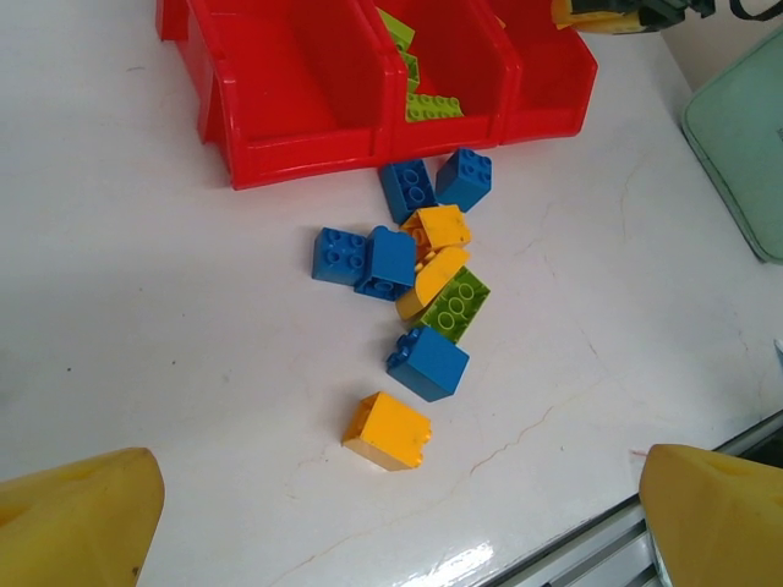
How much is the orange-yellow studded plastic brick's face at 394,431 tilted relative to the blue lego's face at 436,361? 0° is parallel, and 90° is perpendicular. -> 2 degrees.
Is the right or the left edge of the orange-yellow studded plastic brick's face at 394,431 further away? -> The right edge.
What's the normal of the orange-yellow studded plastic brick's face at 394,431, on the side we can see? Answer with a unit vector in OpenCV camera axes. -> (0.40, -0.34, -0.85)
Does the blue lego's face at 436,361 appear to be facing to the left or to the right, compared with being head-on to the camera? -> Right.
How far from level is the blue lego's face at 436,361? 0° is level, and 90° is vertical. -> 2 degrees.
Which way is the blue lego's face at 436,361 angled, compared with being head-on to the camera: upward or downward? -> Up.
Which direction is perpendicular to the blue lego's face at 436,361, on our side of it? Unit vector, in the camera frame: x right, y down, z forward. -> (0.42, -0.33, -0.85)
